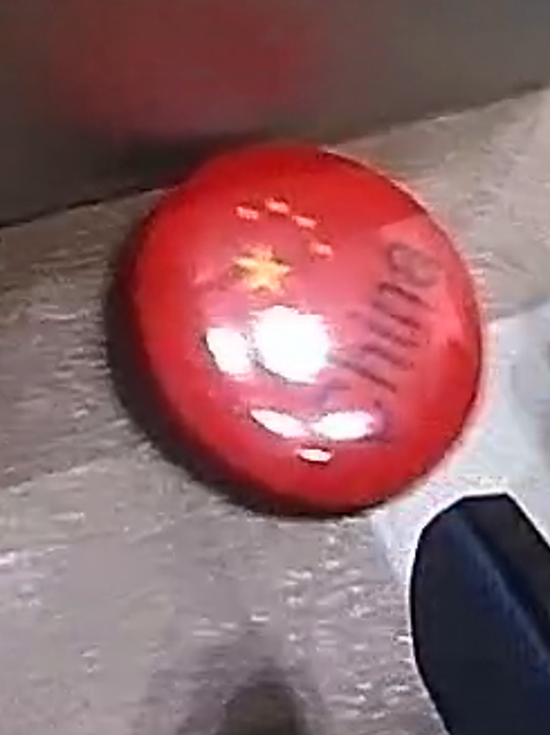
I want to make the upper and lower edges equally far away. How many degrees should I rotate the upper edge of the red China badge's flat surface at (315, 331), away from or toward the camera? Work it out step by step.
Normal (right, down, forward): [0.34, -0.35, -0.87]
Result: Turn it toward the camera by 24°.
